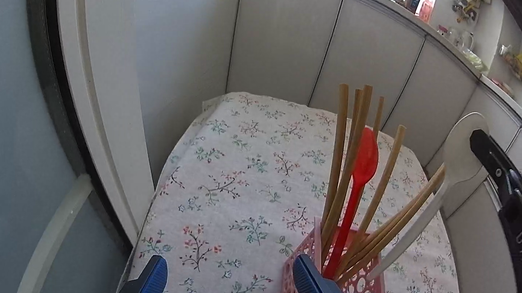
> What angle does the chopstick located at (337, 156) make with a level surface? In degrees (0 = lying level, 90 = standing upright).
55°
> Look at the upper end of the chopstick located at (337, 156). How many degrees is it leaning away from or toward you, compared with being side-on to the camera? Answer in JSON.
{"direction": "toward", "degrees": 5}
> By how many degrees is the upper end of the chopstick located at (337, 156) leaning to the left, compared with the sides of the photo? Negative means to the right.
-8
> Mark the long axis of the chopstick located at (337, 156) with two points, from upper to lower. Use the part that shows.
(344, 84) and (323, 229)
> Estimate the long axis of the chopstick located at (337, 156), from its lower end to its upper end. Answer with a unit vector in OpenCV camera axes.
x=0.10, y=-0.99, z=-0.08
